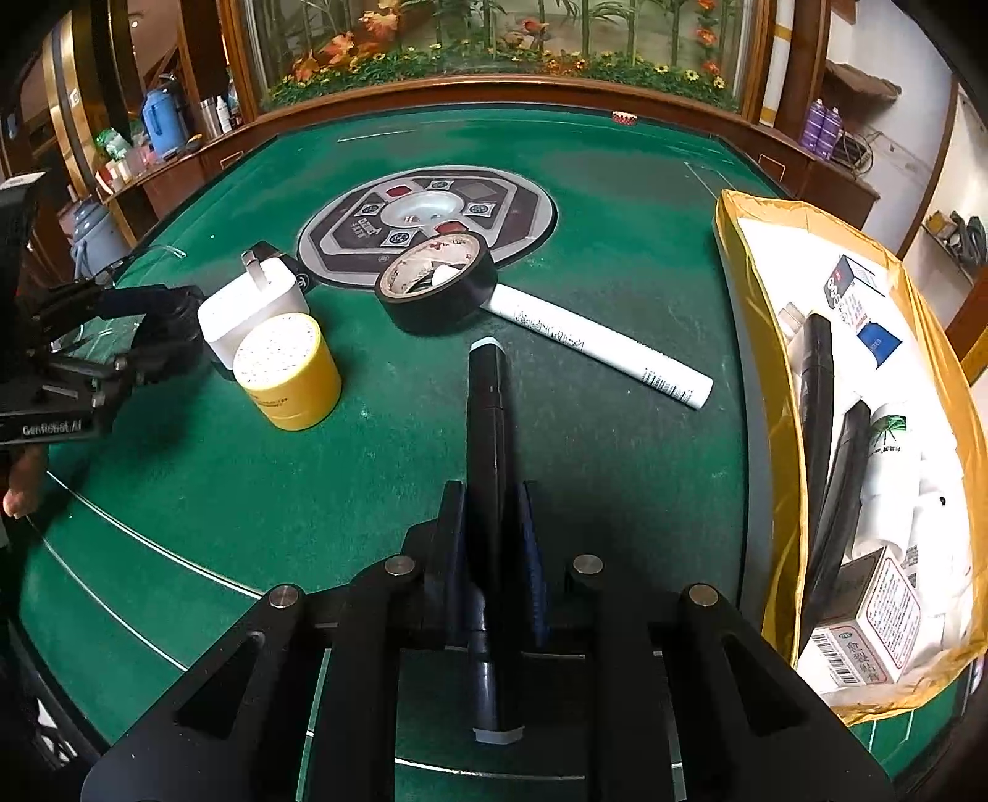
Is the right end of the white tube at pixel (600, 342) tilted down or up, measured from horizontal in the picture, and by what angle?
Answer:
Down by 25 degrees
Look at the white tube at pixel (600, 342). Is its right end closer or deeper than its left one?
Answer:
Closer
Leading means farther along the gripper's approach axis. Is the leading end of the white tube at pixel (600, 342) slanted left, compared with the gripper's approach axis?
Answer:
Yes
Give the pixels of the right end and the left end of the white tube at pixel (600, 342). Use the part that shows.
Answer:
(707, 397) and (488, 293)
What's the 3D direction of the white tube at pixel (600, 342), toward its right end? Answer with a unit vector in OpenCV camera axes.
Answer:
x=0.82, y=0.45, z=-0.34
